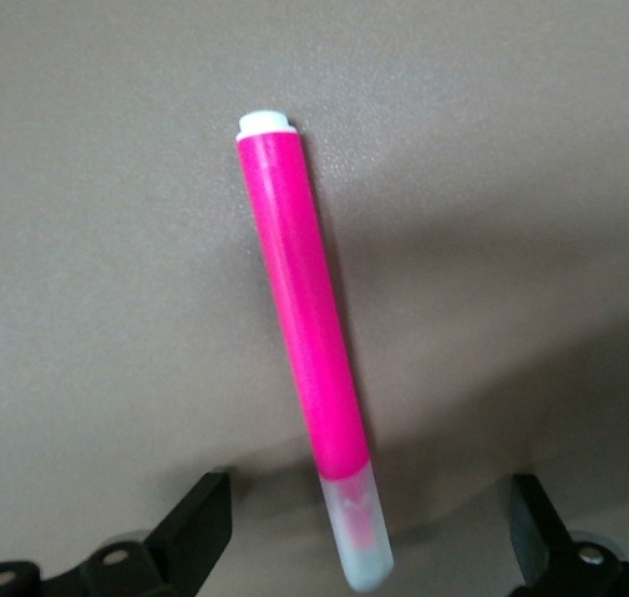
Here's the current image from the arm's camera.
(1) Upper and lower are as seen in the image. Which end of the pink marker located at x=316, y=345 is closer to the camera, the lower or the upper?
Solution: the upper end
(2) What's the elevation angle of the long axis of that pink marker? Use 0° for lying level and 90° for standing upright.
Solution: 0 degrees
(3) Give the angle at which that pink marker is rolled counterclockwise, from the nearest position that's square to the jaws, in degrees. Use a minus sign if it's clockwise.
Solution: 10
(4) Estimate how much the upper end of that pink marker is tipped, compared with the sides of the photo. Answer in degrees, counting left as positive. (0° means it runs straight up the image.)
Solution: 13
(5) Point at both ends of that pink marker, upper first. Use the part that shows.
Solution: x=260, y=111 and x=375, y=588
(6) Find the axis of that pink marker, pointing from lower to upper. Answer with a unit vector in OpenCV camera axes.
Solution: x=-0.22, y=-0.96, z=-0.17
